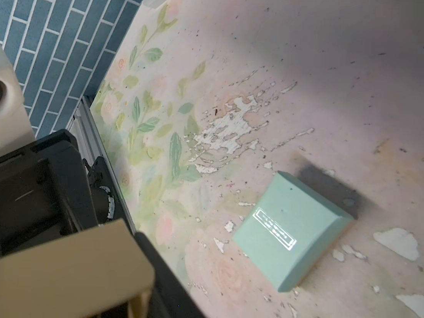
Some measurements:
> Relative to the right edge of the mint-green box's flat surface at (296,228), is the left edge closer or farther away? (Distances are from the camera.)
Farther away.
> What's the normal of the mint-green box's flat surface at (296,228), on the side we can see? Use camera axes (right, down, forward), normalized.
x=-0.61, y=-0.11, z=-0.78
